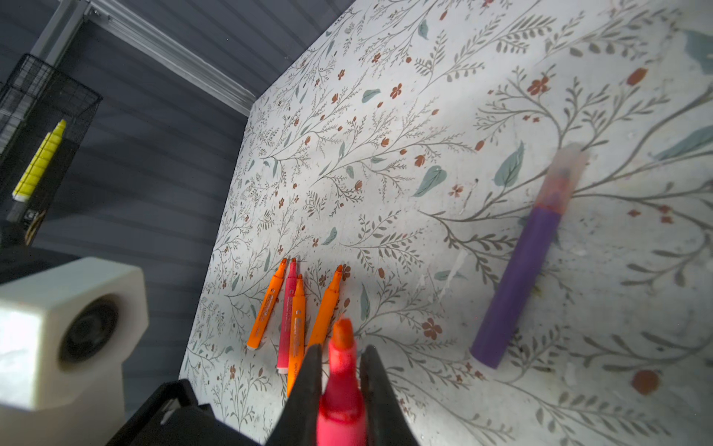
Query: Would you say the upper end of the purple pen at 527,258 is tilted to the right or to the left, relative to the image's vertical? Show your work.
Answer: Ends: upper 576,143; lower 482,362
Result: right
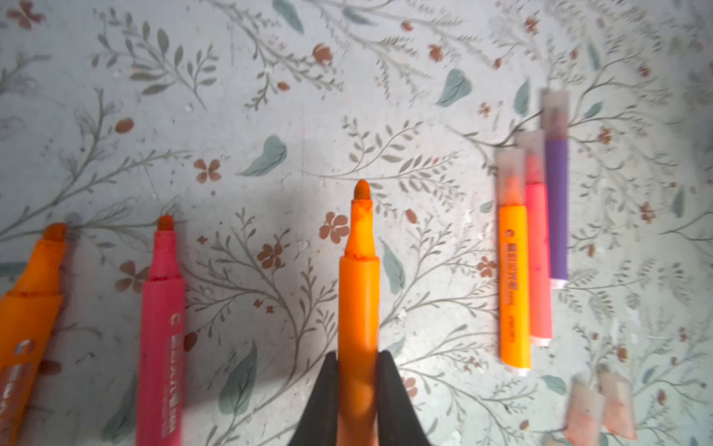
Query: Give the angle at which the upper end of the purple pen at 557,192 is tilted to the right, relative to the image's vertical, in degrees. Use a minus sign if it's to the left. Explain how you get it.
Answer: Ends: upper 555,90; lower 559,289
Result: -1
